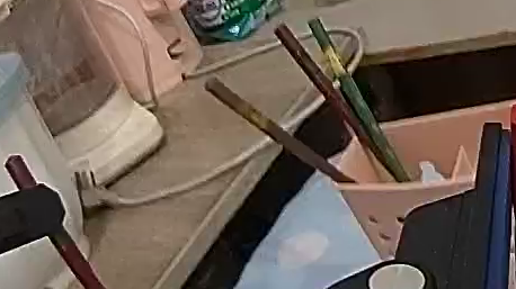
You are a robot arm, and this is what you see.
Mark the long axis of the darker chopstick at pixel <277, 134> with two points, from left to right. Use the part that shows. <205, 80> and <351, 185>
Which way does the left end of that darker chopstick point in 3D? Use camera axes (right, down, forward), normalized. (-0.78, -0.54, -0.32)
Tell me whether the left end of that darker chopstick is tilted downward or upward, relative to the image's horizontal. upward
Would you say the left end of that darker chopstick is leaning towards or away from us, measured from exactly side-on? towards us
